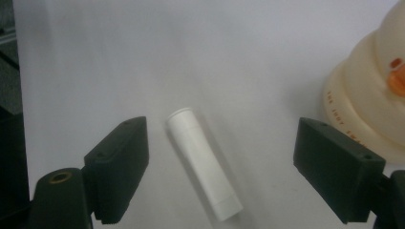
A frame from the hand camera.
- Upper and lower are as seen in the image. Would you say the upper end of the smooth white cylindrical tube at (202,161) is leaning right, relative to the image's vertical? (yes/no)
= No.
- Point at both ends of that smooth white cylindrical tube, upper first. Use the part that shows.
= (176,111) and (232,215)
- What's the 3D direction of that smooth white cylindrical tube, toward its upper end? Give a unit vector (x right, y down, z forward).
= (-0.48, -0.82, 0.31)
